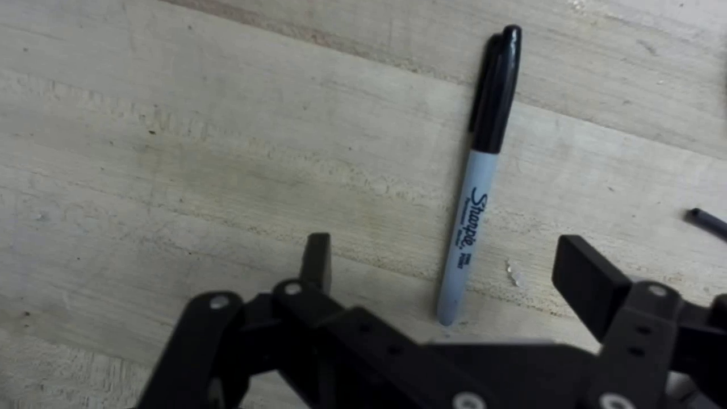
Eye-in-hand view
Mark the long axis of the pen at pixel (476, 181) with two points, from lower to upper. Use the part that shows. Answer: (446, 325) and (508, 25)
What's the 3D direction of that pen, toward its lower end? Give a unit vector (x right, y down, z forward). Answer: x=-0.13, y=0.96, z=0.26
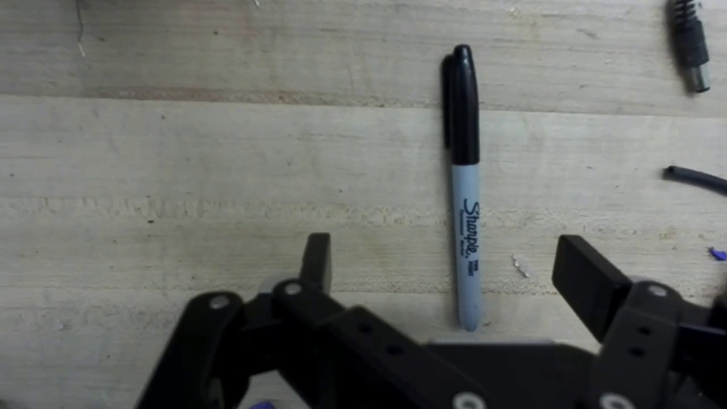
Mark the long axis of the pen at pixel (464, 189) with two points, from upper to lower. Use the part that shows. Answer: (457, 45) and (471, 331)
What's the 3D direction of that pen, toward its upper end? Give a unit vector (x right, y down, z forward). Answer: x=-0.11, y=-0.97, z=-0.24
